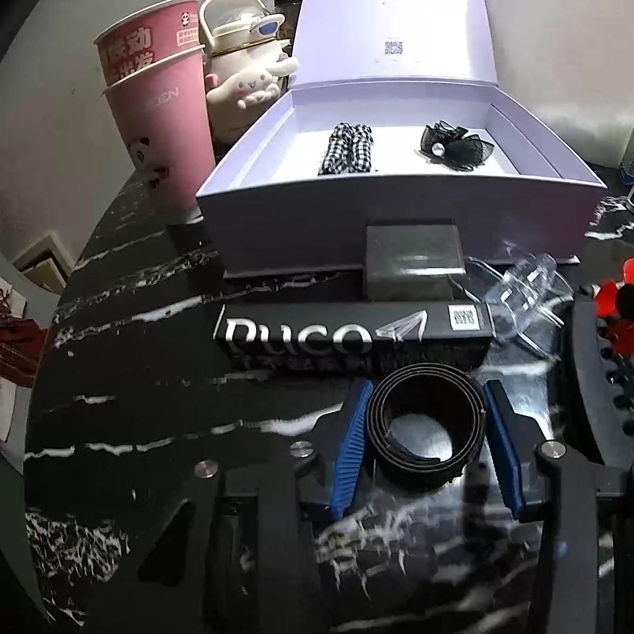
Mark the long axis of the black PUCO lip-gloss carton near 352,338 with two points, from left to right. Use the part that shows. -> 213,338 and 493,333
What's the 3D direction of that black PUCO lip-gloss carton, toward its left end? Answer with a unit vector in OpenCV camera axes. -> [-0.97, 0.02, 0.25]
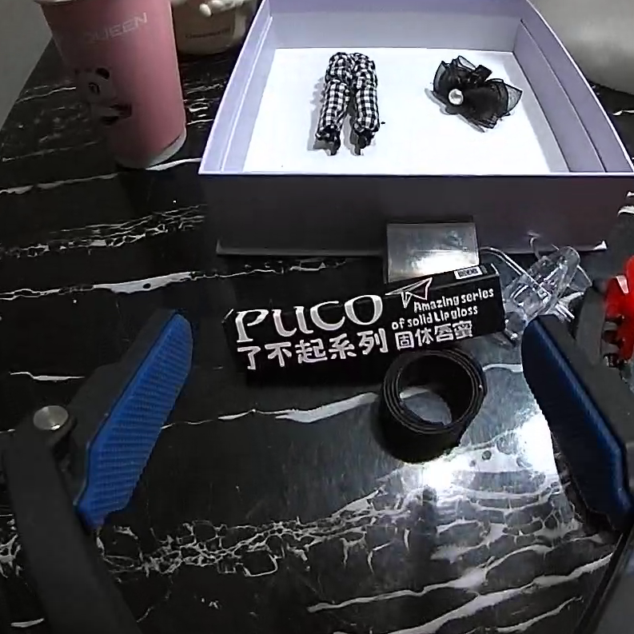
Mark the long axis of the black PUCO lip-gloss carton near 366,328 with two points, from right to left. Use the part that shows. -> 501,293 and 229,355
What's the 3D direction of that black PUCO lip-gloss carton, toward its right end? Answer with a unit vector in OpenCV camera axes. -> [0.95, -0.21, -0.23]
